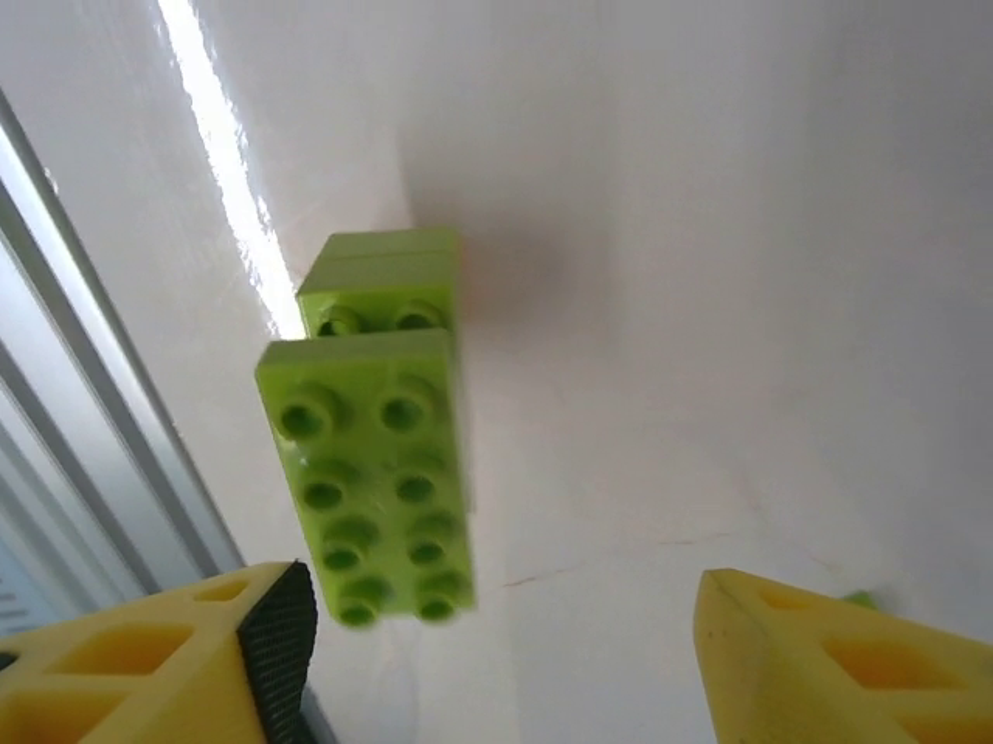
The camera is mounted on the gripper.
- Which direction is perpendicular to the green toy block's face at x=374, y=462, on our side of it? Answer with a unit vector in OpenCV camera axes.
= x=0.08, y=0.43, z=-0.90
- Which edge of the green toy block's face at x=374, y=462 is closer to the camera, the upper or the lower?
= Upper.
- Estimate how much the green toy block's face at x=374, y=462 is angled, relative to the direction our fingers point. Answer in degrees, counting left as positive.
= -5
